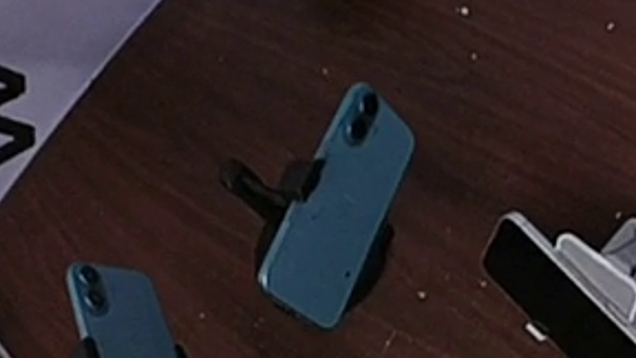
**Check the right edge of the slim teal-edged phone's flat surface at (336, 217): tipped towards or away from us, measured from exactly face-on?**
Away.

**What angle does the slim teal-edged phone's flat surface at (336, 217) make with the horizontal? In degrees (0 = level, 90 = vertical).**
77 deg.

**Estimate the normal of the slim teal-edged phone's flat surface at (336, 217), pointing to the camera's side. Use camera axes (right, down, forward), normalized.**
[0.70, 0.11, -0.71]

